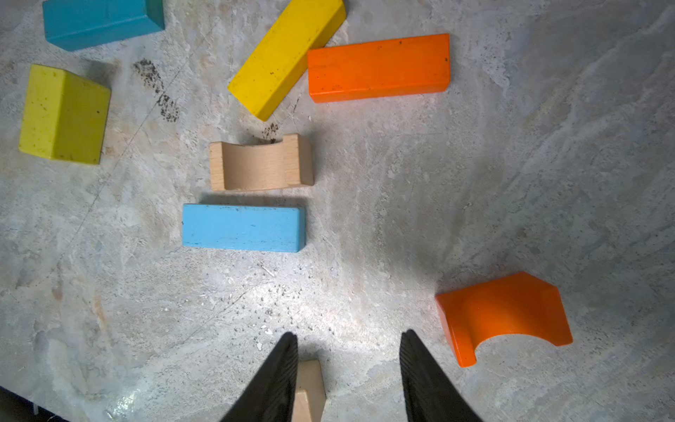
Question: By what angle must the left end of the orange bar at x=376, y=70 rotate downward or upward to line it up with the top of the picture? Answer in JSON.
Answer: {"turn": "up", "degrees": 6}

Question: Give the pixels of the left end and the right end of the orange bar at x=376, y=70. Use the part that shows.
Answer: x=307, y=78 and x=452, y=62

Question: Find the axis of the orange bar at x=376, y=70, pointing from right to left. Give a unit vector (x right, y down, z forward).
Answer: [-0.99, 0.04, 0.13]

